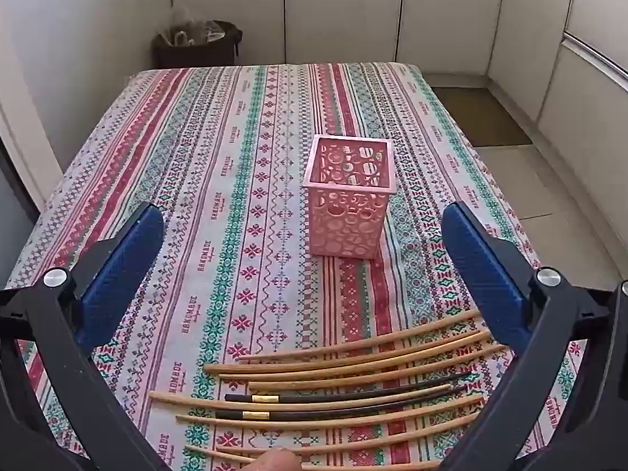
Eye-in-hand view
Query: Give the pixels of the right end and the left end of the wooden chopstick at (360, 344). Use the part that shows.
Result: (478, 310) and (237, 358)
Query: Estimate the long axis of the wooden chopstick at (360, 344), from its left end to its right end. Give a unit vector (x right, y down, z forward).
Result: x=0.99, y=-0.12, z=0.11
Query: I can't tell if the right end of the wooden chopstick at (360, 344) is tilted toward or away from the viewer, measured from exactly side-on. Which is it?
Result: Away.
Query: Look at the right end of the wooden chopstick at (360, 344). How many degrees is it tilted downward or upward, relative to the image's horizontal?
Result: 11° up.
